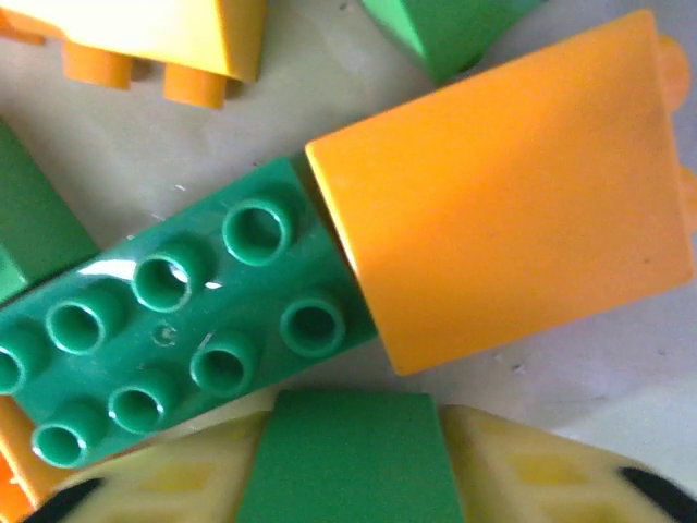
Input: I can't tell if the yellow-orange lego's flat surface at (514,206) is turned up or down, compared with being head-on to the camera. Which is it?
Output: down
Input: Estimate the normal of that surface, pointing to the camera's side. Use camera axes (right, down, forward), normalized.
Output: [-0.05, 0.28, -0.96]
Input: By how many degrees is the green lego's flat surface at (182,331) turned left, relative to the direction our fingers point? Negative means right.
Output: 1
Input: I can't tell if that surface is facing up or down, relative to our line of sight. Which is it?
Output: down
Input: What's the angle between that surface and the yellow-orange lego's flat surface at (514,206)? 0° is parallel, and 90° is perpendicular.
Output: 1°
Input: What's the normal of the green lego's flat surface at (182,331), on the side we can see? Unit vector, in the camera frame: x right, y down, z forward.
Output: [-0.04, 0.27, -0.96]
